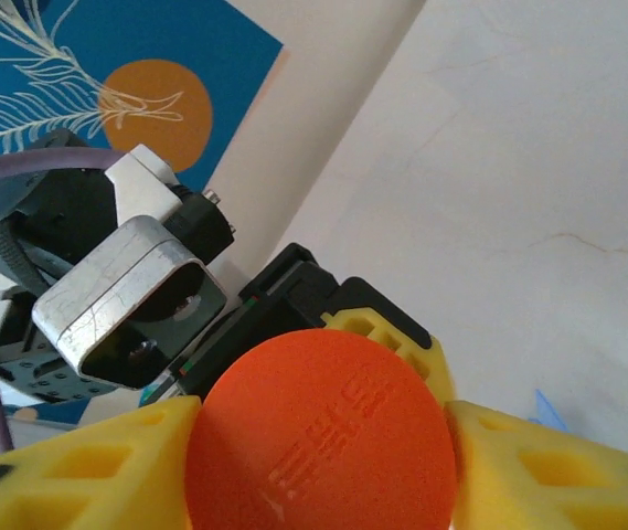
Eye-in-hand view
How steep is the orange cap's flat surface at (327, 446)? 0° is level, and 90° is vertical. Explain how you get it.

Normal (right, down, forward): [-0.04, -0.47, -0.88]
Up: [-0.77, -0.36, -0.53]
Result: 48 degrees

